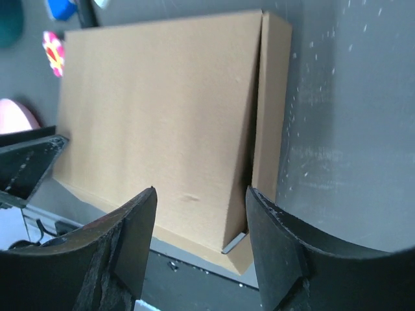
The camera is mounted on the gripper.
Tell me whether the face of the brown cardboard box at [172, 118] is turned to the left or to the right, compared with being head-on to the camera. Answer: left
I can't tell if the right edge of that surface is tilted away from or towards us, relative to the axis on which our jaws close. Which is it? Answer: towards
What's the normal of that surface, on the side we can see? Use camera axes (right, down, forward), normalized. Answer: x=-0.52, y=0.02, z=-0.85
